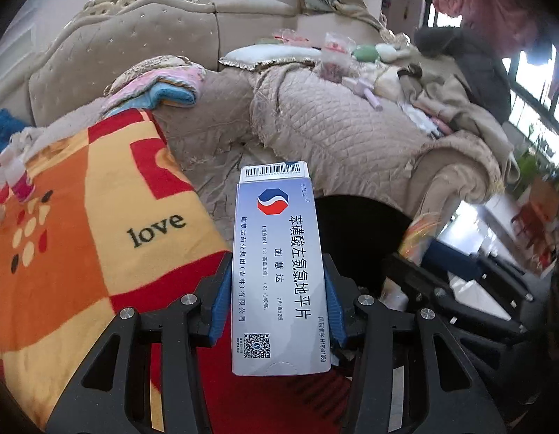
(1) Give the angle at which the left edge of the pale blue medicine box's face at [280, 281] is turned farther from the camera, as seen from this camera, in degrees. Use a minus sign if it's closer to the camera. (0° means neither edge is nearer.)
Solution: 3
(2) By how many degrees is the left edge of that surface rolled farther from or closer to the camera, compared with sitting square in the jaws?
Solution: farther by 5°
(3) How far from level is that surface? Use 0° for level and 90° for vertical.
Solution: 19°
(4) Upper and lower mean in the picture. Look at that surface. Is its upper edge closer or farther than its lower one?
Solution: farther
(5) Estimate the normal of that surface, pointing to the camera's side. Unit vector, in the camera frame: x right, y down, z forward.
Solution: [-0.06, -0.49, -0.87]
